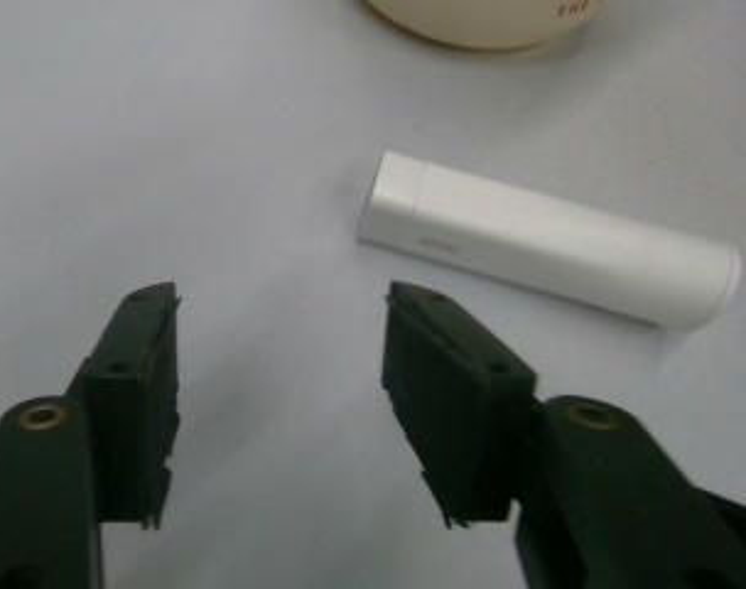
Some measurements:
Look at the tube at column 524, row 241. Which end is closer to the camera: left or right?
the left end
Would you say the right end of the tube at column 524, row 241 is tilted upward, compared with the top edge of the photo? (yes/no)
no
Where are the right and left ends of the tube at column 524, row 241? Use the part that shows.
column 730, row 300 and column 367, row 195
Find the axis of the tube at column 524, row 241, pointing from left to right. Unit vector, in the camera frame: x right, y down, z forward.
x=0.94, y=0.30, z=0.14
